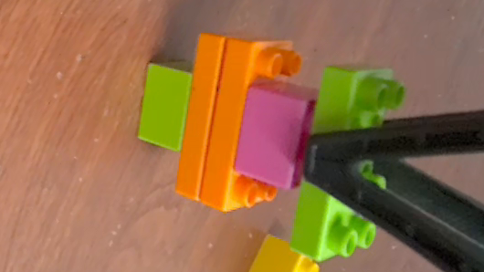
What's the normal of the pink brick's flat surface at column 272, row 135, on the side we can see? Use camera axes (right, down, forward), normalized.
(0.11, 0.26, -0.96)
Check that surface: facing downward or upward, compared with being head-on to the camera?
Down
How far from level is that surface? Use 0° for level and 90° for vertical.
56 degrees
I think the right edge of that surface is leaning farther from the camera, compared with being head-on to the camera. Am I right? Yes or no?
Yes
